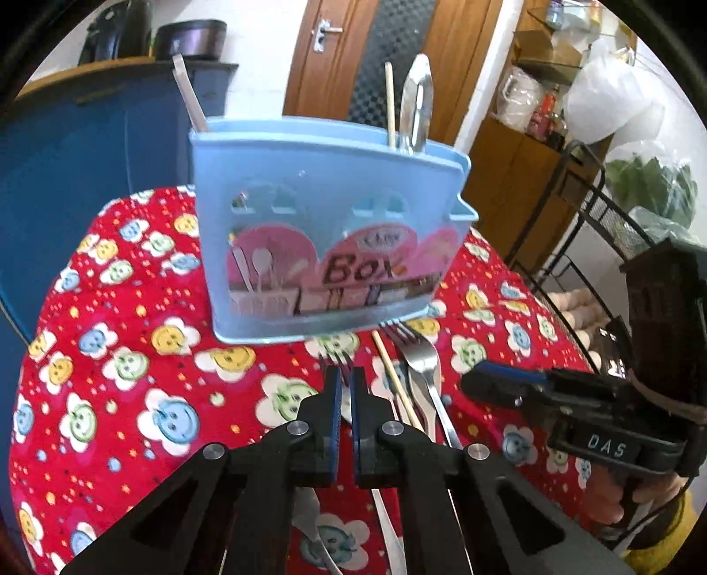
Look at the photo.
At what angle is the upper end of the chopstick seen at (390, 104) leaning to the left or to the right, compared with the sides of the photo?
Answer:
3° left
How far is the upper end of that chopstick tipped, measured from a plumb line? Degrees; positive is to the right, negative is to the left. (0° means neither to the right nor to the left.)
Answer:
-19
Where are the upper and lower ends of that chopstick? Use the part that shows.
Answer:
(388, 61) and (392, 147)
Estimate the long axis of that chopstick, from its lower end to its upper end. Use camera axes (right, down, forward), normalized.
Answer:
(-0.04, -0.86, -0.50)
